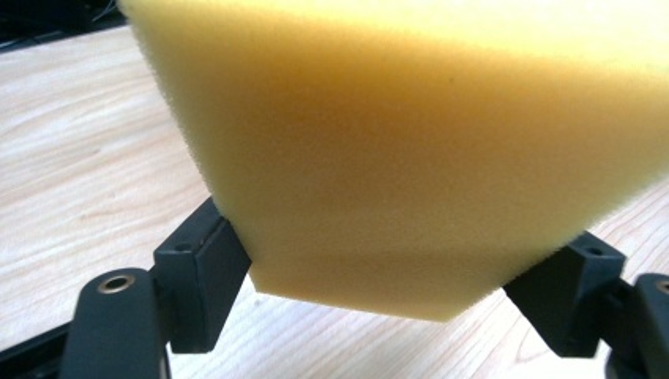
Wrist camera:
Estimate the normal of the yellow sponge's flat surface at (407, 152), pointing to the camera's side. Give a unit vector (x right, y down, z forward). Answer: x=-0.15, y=0.81, z=-0.56
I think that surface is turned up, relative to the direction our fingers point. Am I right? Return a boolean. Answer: false
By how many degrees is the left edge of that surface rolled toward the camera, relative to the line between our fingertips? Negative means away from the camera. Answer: -9
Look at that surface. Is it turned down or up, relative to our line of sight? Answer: down
